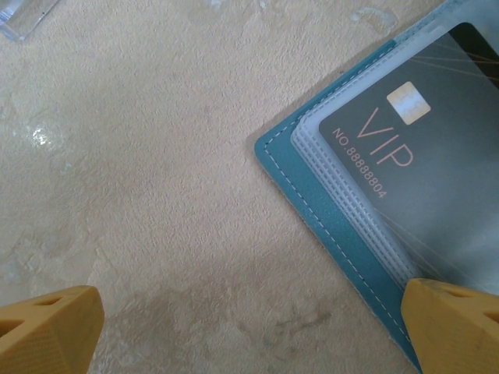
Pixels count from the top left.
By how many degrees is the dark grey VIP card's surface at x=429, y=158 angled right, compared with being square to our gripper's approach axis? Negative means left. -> -10
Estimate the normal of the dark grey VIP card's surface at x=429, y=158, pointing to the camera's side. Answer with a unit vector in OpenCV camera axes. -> x=-0.15, y=-0.04, z=-0.99
